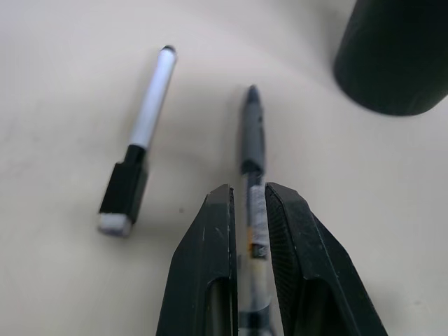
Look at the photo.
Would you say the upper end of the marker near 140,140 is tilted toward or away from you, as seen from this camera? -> Away.
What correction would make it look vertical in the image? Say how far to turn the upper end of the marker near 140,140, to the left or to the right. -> Turn it 18 deg left.
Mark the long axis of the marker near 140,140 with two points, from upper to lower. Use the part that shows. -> 171,46 and 110,235
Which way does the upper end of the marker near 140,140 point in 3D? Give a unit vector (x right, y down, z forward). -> (0.10, -0.84, 0.53)
